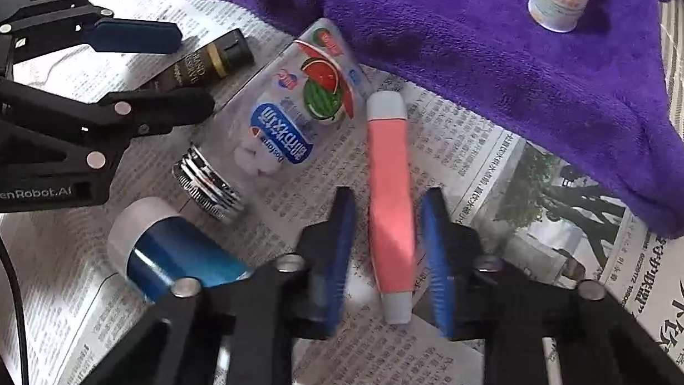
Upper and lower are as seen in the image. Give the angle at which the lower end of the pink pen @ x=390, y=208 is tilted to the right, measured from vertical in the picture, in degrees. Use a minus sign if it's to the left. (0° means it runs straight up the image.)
3
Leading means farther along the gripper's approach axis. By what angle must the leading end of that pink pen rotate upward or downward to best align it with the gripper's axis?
Turn it down by 51°
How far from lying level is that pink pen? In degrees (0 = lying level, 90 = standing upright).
3°
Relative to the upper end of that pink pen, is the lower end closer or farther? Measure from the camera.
Closer
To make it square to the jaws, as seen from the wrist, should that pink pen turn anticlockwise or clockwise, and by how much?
Turn it clockwise by 4°
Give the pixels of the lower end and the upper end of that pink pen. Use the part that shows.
x=396, y=324 and x=385, y=91
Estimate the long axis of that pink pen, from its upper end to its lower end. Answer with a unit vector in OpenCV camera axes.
x=0.01, y=0.98, z=-0.19
